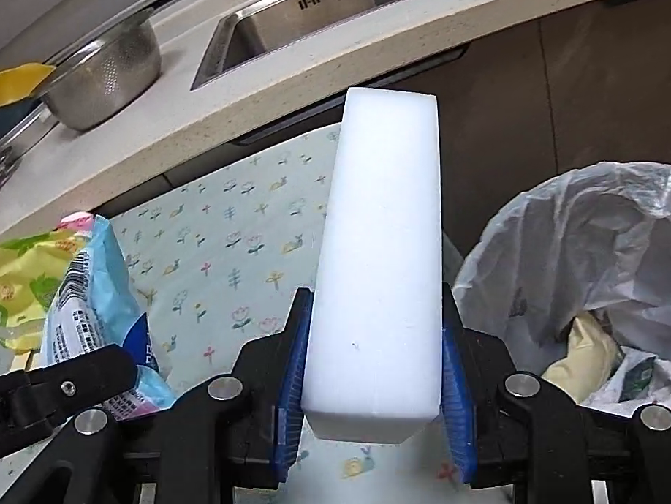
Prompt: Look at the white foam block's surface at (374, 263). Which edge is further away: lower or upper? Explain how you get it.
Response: Normal (right, down, forward): x=-0.02, y=-0.46, z=-0.89
Result: Upper.

